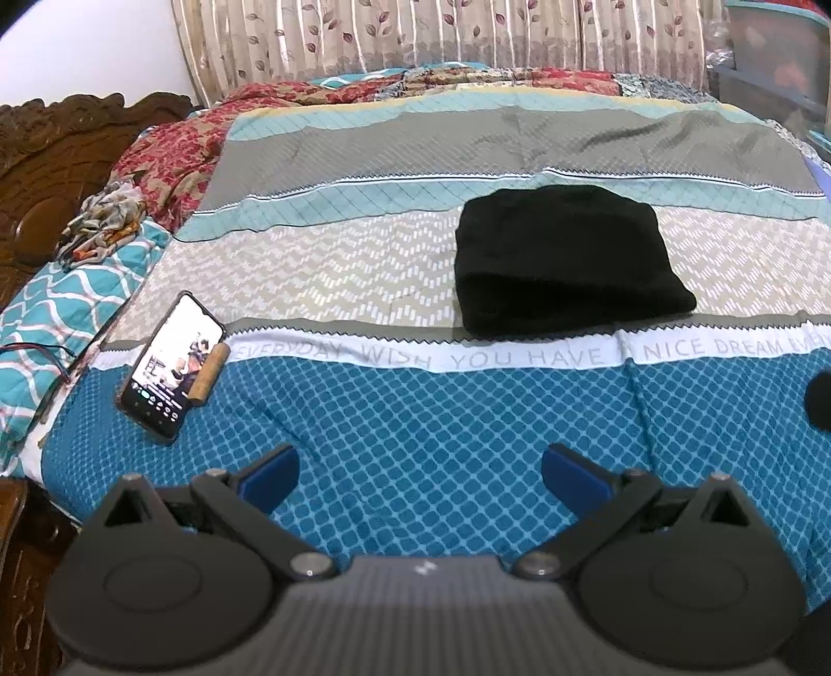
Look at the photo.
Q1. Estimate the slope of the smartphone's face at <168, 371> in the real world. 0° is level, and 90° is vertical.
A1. 71°

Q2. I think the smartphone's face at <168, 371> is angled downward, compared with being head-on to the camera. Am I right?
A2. no

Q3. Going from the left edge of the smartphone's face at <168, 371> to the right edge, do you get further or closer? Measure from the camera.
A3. further

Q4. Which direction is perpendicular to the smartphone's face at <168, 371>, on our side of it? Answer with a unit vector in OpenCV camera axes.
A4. [0.87, -0.29, -0.40]

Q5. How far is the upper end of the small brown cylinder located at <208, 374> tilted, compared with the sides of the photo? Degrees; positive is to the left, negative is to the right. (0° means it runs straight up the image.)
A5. -29

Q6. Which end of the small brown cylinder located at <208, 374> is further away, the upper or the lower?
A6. the upper end

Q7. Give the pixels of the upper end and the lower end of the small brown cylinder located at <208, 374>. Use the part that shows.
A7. <225, 343> and <192, 405>

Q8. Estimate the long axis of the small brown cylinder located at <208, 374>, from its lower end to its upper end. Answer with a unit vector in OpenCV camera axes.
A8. [0.13, -0.70, 0.70]

